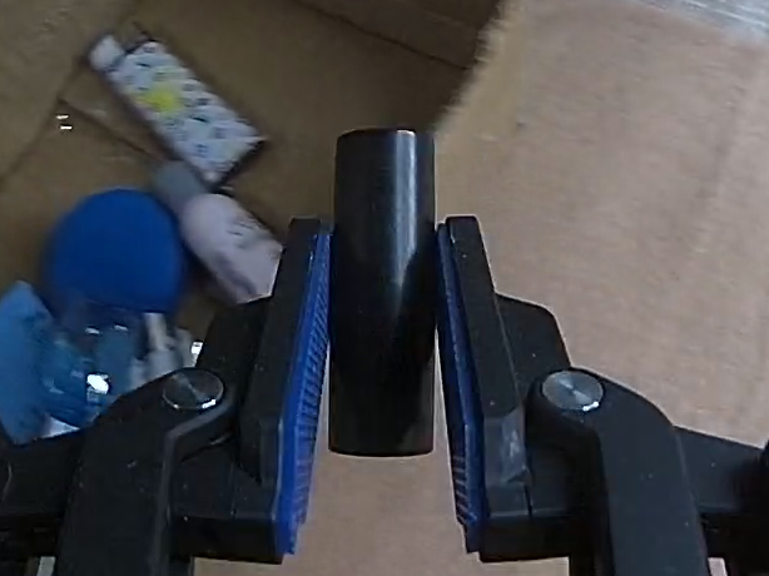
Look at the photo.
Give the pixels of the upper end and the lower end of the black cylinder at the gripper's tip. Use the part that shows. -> (387, 130) and (378, 455)
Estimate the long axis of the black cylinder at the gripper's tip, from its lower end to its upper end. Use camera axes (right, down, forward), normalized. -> [0.03, -1.00, 0.02]
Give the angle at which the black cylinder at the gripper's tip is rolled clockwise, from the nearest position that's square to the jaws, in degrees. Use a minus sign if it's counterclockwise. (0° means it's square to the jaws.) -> 2
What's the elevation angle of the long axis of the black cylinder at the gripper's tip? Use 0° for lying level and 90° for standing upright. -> 16 degrees
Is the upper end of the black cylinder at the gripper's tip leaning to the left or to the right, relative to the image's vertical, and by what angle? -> 2 degrees to the right
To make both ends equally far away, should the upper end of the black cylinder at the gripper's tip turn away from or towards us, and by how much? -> turn it 1 degree towards us
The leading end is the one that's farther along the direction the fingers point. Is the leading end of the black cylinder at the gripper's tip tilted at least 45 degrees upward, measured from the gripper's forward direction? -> yes
